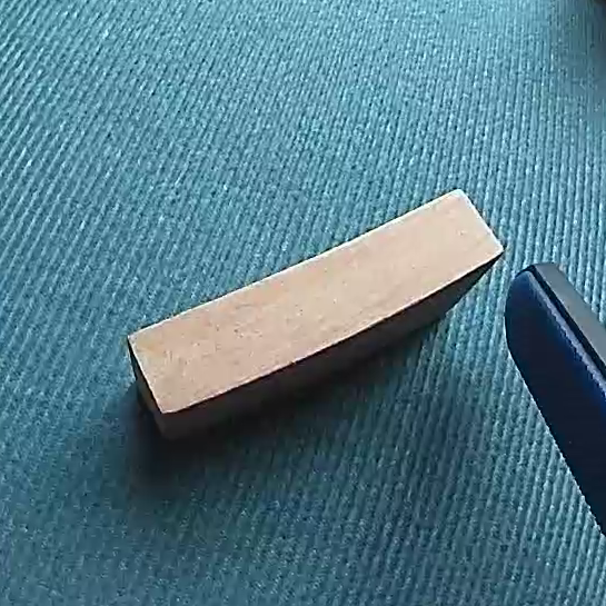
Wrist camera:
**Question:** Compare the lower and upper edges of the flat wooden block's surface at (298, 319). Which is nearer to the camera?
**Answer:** lower

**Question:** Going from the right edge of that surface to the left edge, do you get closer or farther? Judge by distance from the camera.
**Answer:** closer

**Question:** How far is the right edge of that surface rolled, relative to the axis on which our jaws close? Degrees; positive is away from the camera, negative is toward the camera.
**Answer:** 6

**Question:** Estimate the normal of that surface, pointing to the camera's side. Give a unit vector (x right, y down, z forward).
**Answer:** (0.19, -0.27, -0.95)

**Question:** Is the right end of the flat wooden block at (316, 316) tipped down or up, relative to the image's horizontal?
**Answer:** up

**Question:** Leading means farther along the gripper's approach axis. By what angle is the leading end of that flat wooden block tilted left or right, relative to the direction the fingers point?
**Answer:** 66 degrees right

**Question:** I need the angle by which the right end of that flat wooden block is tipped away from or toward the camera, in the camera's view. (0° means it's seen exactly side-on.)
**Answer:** 18 degrees away

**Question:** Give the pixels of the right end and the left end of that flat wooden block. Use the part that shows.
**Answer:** (488, 222) and (138, 399)

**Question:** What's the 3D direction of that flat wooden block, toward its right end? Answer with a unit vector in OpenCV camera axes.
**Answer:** (0.86, -0.43, 0.28)

